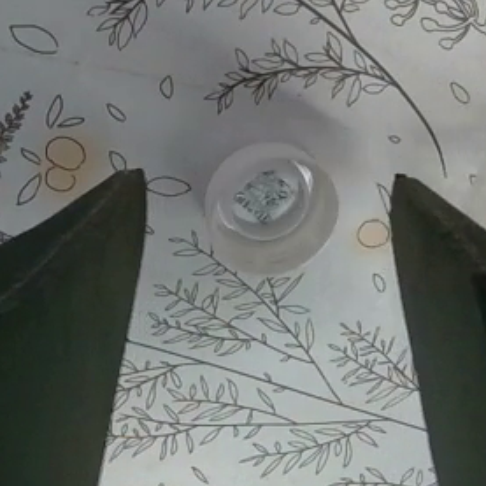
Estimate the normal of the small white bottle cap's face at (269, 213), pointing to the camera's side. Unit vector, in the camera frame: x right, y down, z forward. x=0.14, y=0.46, z=-0.88
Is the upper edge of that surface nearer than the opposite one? Yes
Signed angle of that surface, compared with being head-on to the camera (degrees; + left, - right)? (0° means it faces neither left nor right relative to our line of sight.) -11
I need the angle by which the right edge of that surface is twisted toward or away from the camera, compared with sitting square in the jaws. 11° away
